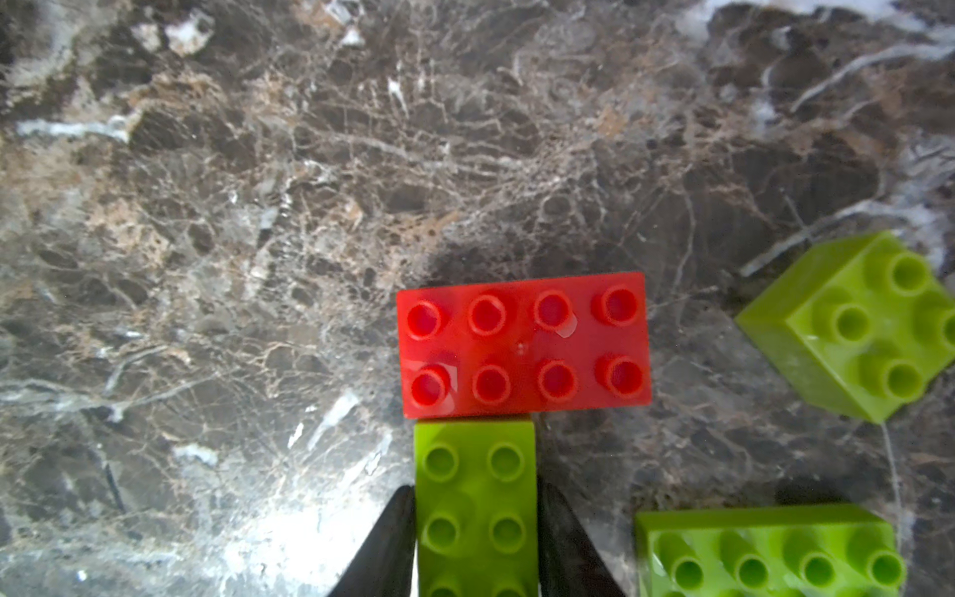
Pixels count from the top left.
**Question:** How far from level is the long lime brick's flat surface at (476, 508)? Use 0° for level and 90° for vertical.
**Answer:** 4 degrees

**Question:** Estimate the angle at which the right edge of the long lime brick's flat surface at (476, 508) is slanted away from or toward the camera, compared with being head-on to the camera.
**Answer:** 3 degrees toward the camera

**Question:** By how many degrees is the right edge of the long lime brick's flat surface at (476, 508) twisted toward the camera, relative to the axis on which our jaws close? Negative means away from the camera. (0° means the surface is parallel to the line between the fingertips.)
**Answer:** 3

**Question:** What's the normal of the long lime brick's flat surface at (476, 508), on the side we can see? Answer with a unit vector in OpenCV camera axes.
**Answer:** [-0.05, -0.10, -0.99]

